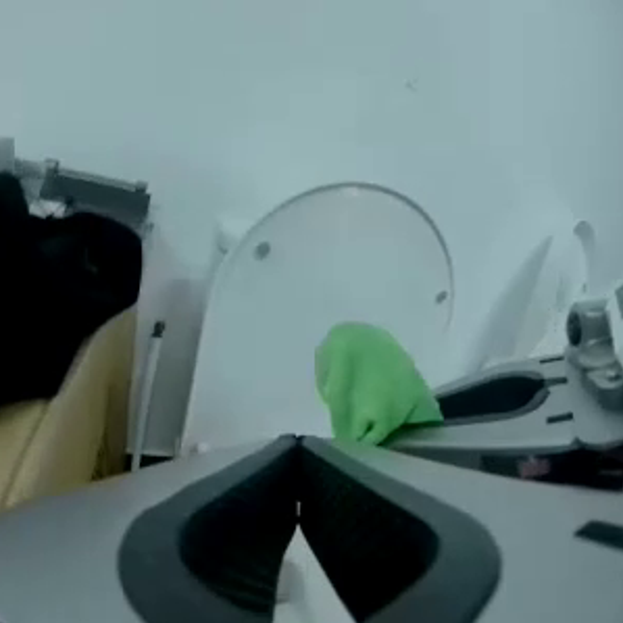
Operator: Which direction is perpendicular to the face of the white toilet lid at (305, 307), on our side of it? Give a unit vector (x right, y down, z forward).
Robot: [0.35, 0.38, -0.85]
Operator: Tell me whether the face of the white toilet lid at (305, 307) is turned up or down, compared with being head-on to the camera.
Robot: down
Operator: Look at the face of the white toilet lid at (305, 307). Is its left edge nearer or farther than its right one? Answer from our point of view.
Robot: nearer
